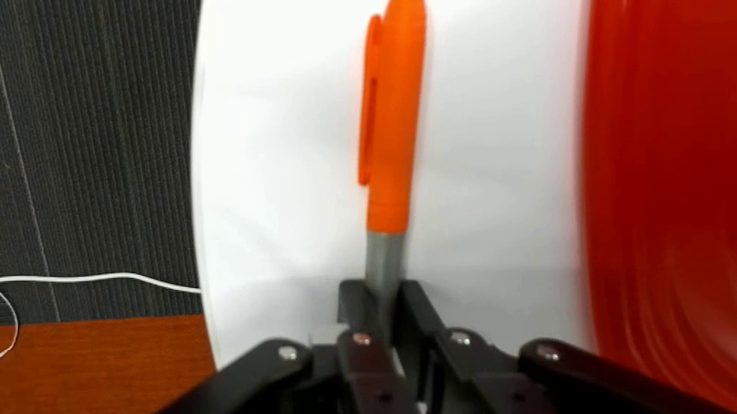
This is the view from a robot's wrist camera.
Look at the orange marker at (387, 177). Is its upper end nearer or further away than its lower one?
Nearer

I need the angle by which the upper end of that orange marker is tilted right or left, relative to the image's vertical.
Right by 3°

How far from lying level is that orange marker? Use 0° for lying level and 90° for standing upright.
1°

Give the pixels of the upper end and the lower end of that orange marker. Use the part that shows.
(396, 0) and (380, 337)

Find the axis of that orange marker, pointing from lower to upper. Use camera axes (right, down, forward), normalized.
(0.03, -0.97, -0.24)

